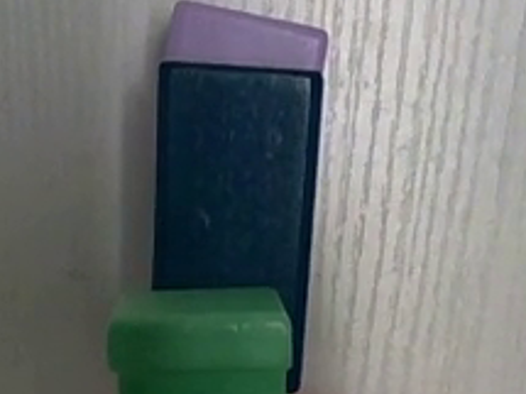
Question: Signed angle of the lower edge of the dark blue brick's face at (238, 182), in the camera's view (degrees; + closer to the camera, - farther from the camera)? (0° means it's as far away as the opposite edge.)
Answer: -1

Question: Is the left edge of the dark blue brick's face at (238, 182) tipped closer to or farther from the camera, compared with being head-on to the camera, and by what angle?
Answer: 1° closer to the camera

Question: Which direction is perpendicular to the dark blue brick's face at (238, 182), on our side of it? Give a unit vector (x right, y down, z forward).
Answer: x=0.04, y=0.04, z=-1.00

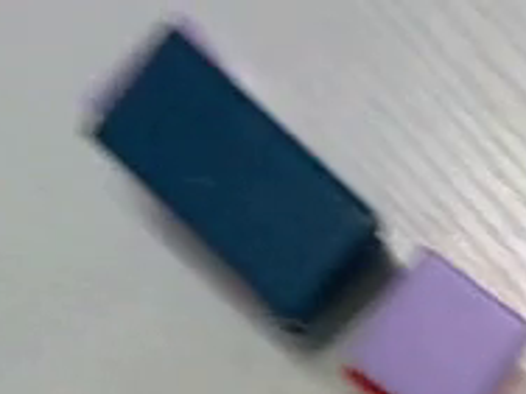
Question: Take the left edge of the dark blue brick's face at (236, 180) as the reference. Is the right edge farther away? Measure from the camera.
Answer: no

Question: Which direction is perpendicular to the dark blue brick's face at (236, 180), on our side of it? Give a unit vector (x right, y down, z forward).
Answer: x=-0.27, y=-0.24, z=-0.93

